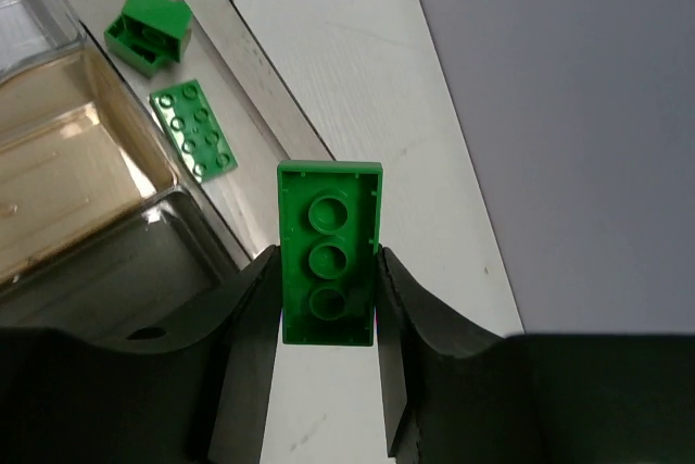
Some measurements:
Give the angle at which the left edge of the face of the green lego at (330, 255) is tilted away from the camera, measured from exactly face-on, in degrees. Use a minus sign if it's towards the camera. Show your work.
Normal (right, down, forward): (-0.02, 0.33, -0.94)
Result: 3

